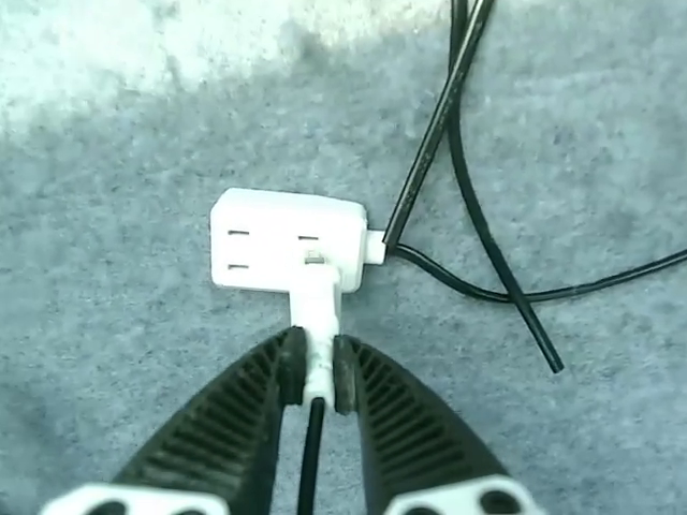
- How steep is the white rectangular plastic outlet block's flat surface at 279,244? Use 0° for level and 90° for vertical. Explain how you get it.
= Normal (right, down, forward): [-0.04, 0.39, -0.92]
Up: [-0.06, 0.38, -0.92]
Result: 1°
